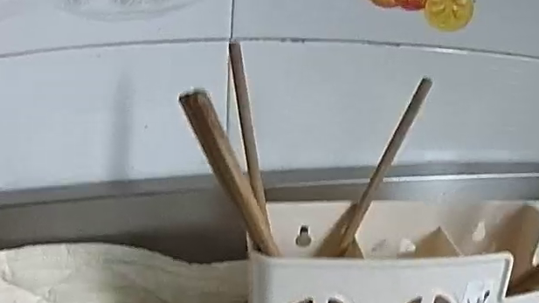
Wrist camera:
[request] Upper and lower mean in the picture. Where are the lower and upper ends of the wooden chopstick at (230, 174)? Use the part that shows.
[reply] (273, 257) and (189, 91)
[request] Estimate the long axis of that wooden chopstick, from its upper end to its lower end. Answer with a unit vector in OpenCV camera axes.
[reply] [0.33, 0.75, 0.57]
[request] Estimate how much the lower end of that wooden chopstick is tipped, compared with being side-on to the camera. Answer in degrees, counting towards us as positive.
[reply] -37
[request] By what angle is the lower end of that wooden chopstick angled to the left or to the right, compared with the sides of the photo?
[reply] Right by 27 deg
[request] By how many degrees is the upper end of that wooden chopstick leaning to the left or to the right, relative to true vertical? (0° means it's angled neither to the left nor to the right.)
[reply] Left by 22 deg
